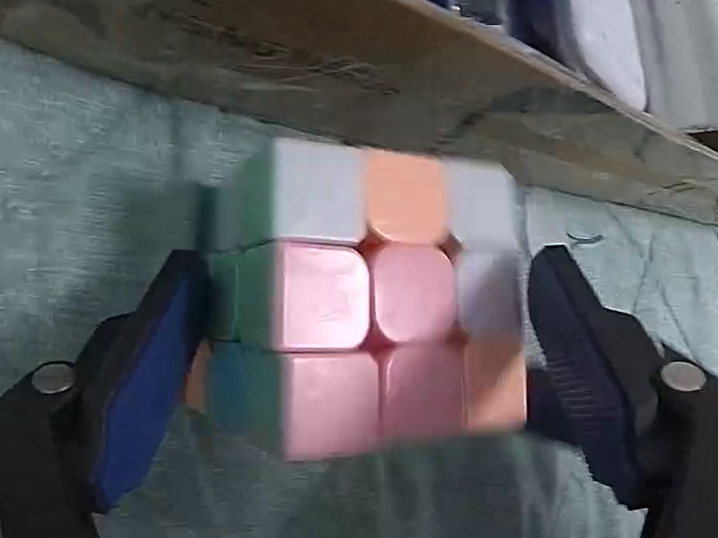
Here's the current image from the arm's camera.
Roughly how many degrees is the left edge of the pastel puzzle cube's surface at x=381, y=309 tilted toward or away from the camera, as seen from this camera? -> 31° toward
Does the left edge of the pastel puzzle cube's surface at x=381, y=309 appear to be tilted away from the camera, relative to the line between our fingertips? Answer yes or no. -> no
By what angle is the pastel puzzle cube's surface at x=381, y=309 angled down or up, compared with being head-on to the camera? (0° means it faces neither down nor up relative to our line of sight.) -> 1° up
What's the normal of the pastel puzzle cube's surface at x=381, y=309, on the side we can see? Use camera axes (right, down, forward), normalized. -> (0.48, -0.07, -0.87)
